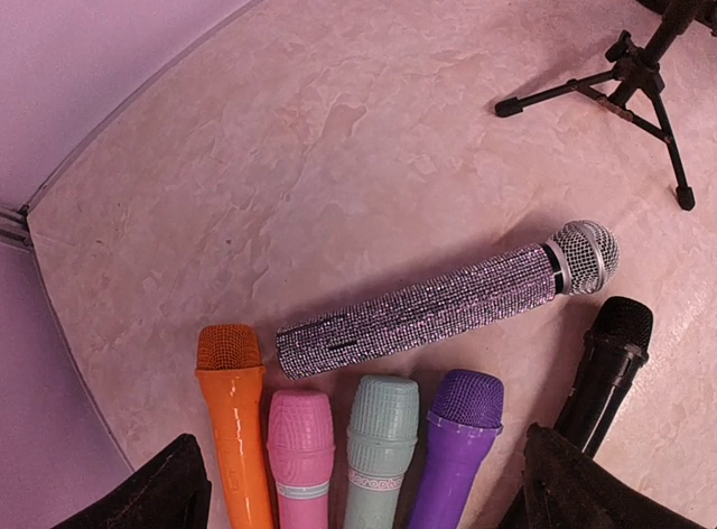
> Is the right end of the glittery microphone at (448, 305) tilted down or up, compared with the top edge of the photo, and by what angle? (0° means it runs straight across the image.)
19° up
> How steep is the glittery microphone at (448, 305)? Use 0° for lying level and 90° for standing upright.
3°
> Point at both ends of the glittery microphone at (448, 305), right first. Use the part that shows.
(616, 243) and (278, 358)
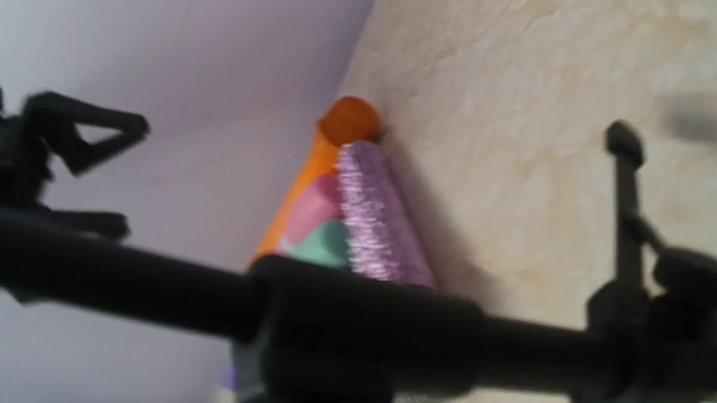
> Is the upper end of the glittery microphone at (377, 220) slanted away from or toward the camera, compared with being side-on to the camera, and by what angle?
58° away
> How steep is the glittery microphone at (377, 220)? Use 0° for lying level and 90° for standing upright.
1°
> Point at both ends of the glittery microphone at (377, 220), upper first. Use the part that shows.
(349, 144) and (406, 297)
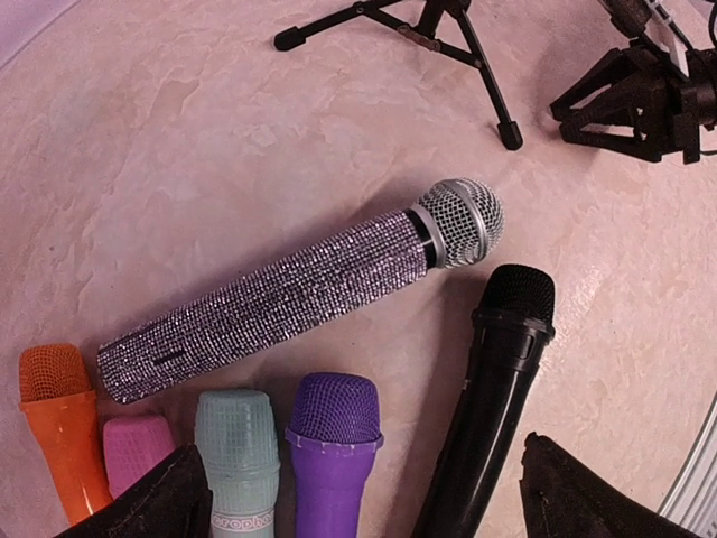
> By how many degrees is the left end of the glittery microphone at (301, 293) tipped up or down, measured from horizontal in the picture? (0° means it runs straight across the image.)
24° down
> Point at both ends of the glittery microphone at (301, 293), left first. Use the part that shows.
(104, 383) and (499, 203)
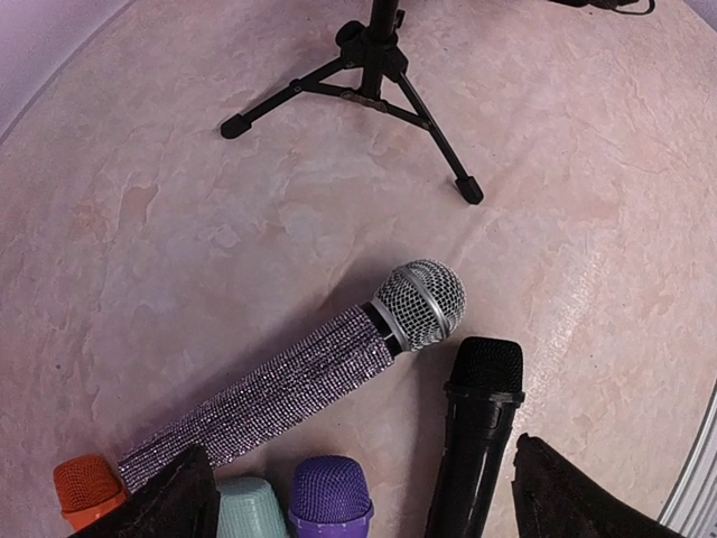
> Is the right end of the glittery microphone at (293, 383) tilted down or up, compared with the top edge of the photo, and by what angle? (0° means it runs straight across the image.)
30° up
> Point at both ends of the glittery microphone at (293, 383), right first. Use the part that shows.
(460, 281) and (120, 474)
